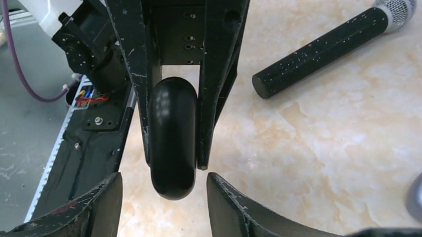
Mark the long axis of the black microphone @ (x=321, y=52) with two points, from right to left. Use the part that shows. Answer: (x=415, y=0) and (x=255, y=89)
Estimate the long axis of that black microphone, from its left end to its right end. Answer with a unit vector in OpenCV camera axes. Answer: [0.87, -0.48, 0.14]
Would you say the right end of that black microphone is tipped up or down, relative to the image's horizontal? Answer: up
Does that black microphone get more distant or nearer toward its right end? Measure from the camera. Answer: more distant
